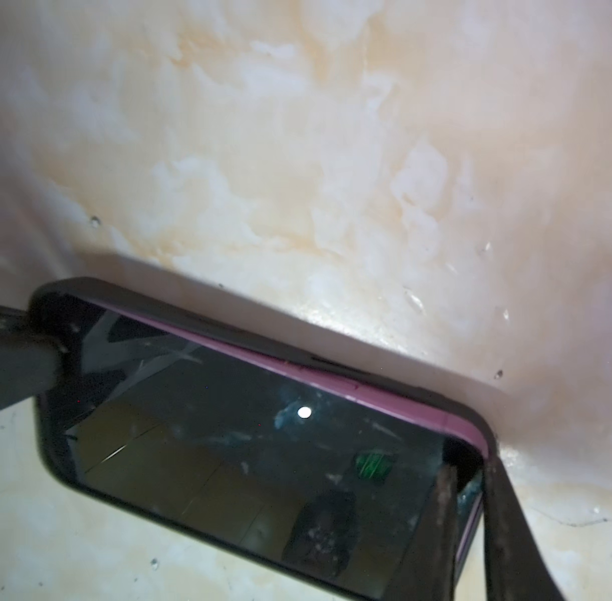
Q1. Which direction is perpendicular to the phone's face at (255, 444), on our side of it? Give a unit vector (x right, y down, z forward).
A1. [-0.53, 0.27, -0.81]

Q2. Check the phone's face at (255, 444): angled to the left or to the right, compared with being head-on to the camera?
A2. left

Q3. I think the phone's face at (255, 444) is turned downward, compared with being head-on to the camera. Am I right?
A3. yes

